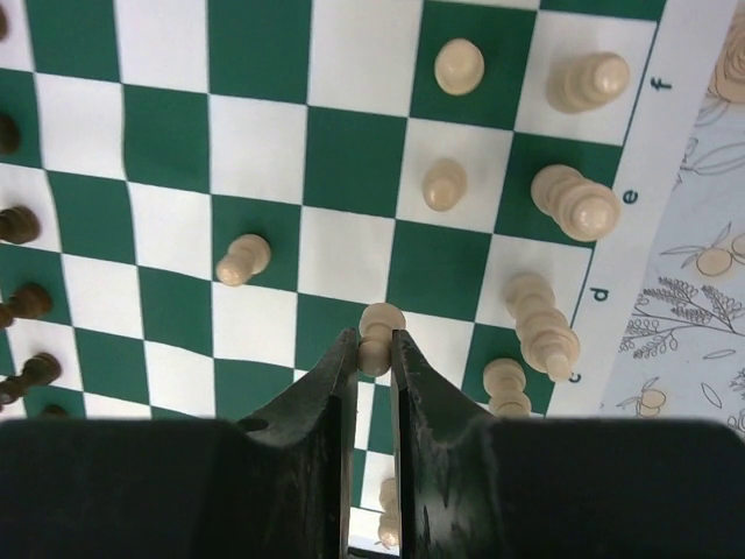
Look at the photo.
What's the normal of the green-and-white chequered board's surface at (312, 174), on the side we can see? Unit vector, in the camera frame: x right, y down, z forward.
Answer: [-0.16, 0.33, -0.93]
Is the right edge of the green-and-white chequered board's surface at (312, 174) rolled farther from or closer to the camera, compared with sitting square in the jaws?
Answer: closer
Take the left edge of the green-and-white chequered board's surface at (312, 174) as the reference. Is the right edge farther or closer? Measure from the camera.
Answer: closer
